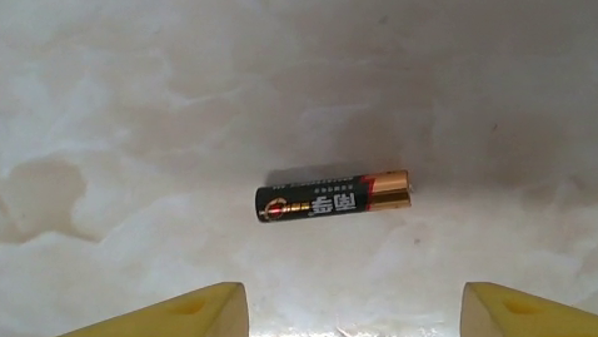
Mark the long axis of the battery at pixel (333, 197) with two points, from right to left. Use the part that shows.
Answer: (410, 187) and (256, 207)
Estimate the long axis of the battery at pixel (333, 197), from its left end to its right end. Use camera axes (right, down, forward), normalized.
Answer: [0.97, -0.13, -0.21]
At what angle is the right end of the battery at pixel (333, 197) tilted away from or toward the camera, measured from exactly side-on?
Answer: 9 deg toward.
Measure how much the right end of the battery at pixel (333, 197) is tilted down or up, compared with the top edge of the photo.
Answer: 8 deg up.
